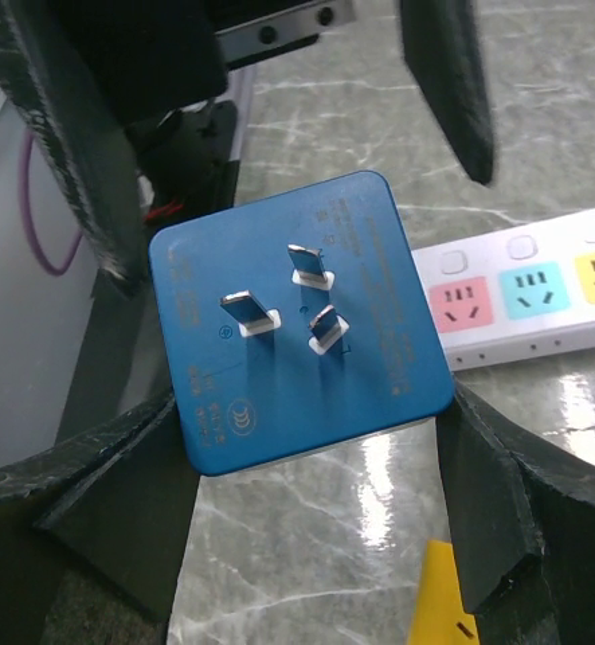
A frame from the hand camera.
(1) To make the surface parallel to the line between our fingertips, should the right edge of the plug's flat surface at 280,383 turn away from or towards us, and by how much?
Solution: Turn it 4° away from us.
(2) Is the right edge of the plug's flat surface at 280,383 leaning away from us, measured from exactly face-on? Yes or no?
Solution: No.
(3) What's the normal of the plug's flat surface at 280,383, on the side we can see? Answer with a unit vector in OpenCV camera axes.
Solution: x=-0.16, y=-0.25, z=-0.96
